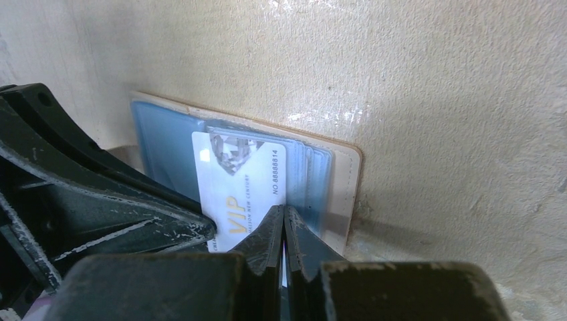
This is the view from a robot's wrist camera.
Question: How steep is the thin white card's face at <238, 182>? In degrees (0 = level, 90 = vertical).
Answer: 11 degrees

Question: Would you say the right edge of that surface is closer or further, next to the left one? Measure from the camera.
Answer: Closer

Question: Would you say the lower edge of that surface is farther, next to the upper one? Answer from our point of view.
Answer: Yep

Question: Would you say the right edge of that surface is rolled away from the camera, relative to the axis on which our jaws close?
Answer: Nope

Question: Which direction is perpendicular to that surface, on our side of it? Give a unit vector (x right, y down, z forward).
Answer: x=-0.39, y=0.35, z=-0.85

